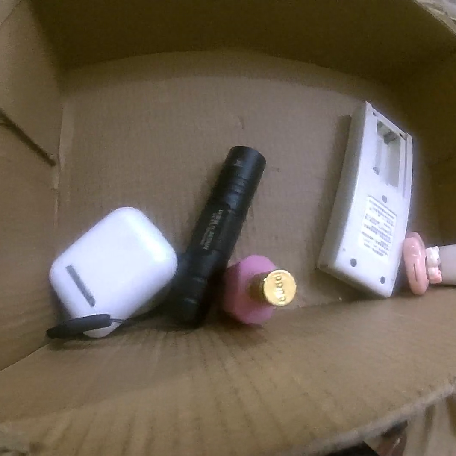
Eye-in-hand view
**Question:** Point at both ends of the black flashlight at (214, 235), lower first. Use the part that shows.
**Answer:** (179, 324) and (250, 147)

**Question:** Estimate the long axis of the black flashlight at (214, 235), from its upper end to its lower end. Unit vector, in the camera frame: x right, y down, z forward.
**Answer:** (-0.35, 0.89, -0.28)

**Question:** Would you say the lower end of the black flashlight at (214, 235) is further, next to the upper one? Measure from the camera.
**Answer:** no

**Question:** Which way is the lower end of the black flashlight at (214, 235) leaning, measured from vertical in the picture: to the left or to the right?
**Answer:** to the left

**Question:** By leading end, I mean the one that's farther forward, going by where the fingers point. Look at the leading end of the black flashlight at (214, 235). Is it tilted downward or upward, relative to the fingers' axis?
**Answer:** upward

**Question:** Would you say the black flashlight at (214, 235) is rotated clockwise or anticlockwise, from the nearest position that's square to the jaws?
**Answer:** clockwise

